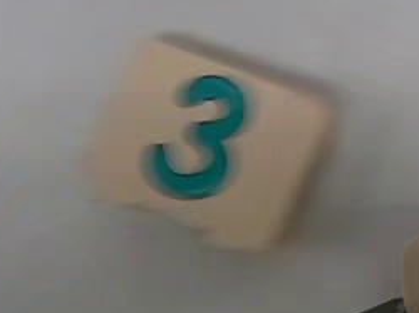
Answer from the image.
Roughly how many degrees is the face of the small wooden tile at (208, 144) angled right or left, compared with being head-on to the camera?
left by 23°
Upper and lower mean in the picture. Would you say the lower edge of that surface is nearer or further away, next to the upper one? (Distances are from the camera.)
nearer
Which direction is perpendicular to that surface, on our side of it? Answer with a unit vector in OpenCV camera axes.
(-0.38, -0.23, -0.90)
